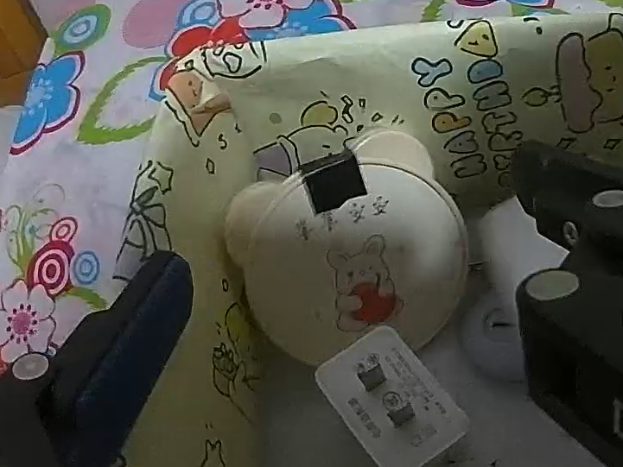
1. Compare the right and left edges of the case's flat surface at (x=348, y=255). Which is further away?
The right edge.
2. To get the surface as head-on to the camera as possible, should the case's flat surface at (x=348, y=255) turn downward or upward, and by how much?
Turn it 19° upward.
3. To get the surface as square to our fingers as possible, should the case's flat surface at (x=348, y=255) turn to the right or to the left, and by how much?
Turn it 18° to the left.
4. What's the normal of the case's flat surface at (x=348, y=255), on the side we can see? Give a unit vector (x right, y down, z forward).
[0.17, 0.28, -0.95]
